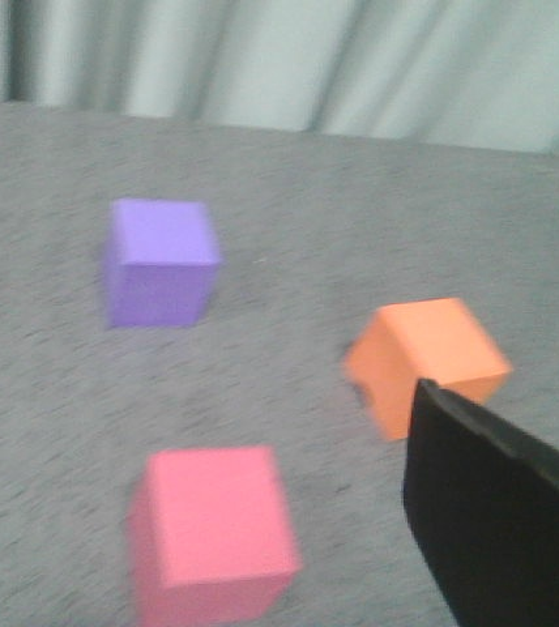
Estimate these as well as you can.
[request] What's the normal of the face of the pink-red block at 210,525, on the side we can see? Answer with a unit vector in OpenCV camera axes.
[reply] x=0.29, y=-0.65, z=-0.70
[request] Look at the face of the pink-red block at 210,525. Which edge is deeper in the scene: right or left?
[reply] the right edge
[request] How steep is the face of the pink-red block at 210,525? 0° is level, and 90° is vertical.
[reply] 2 degrees
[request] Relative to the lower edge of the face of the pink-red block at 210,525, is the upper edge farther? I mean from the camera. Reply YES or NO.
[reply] YES
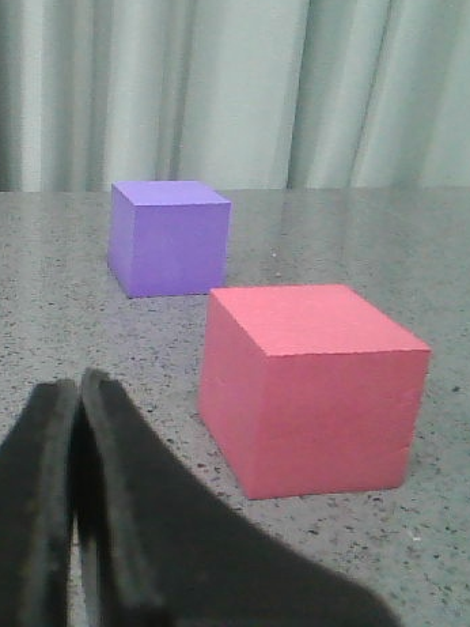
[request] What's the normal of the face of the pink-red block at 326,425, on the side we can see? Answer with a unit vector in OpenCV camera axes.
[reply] x=0.33, y=0.41, z=-0.85
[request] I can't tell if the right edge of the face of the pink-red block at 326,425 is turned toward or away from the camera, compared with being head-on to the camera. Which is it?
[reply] away from the camera
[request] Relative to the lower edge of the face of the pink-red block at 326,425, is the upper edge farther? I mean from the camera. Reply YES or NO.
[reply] NO
